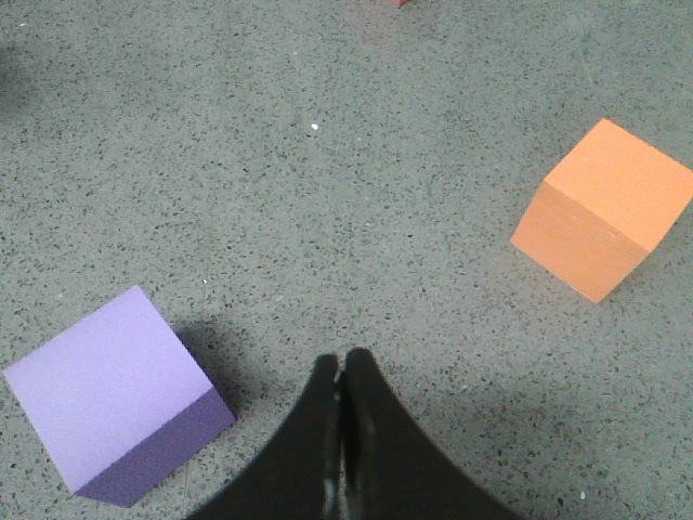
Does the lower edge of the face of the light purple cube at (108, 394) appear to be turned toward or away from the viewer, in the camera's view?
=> Toward the viewer
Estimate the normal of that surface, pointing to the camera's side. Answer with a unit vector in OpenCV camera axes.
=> [0.04, -0.47, -0.88]
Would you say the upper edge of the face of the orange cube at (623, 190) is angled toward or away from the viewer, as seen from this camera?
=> Away from the viewer
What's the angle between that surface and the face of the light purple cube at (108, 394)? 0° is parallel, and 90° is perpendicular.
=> 1°
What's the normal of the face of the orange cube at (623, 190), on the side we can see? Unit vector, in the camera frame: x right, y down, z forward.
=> [0.02, -0.48, -0.88]
